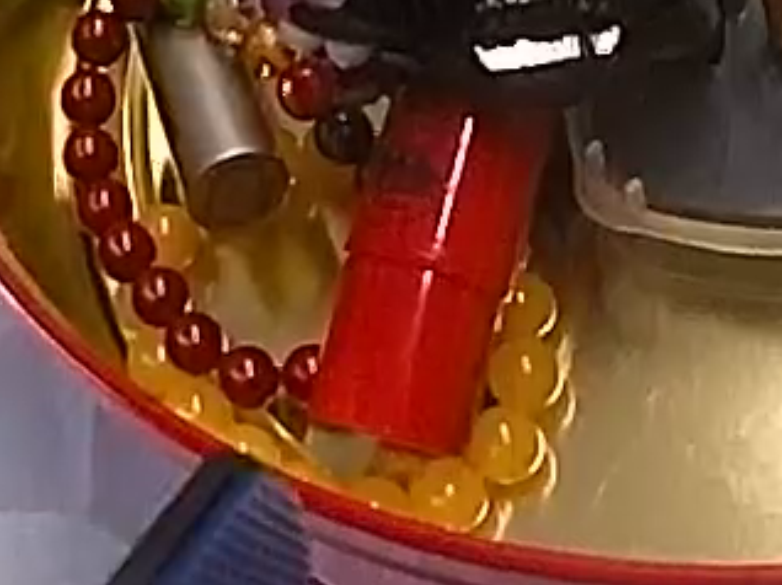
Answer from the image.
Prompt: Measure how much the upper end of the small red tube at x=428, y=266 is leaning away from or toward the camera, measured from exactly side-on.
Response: away from the camera by 5 degrees

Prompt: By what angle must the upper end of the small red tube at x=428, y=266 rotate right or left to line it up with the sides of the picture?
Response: turn it left by 14 degrees

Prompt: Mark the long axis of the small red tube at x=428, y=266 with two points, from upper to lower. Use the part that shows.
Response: x=476, y=88 and x=385, y=444

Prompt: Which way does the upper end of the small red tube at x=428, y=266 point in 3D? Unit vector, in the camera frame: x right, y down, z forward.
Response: [0.26, -0.96, 0.06]

